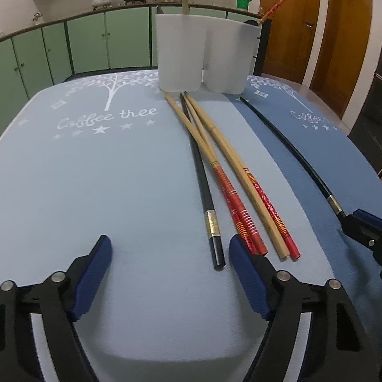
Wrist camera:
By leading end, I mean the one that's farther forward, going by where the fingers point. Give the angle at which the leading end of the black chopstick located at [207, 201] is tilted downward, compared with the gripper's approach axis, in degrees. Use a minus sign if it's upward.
-34
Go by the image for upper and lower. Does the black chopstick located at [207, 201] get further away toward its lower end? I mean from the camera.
no
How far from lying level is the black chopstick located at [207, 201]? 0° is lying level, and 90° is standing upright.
1°
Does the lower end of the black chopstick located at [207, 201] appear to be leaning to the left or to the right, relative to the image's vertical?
to the right
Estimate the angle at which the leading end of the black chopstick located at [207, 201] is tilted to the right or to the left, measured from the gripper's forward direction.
4° to the left
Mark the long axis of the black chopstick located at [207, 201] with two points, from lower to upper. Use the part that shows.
[220, 269] and [191, 134]
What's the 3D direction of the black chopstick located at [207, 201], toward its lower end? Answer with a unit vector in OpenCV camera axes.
[0.13, 0.78, -0.61]
